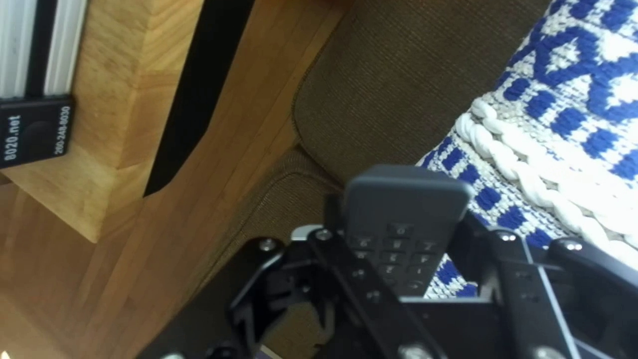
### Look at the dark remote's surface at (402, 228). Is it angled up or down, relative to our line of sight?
Down.

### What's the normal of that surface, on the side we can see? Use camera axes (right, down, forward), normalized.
x=-0.03, y=0.54, z=-0.84

